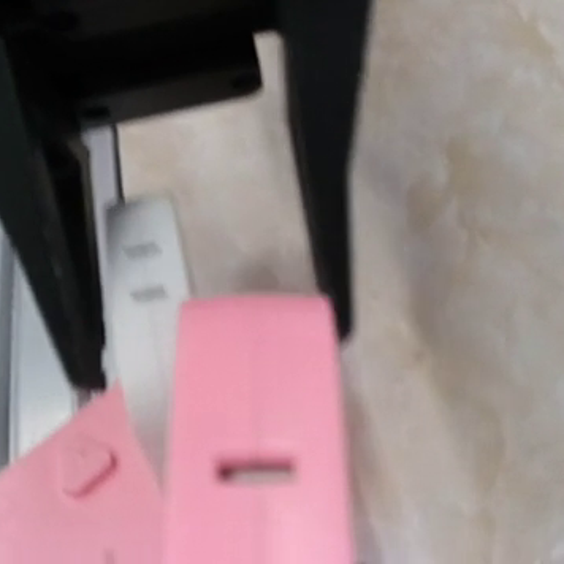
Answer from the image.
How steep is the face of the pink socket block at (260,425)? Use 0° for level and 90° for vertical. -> 8°.
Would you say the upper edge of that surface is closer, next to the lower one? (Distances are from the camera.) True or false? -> False.
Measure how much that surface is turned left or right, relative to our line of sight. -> Left by 3°.
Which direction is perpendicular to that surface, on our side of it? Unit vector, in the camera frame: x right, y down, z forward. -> [-0.03, -0.63, -0.78]
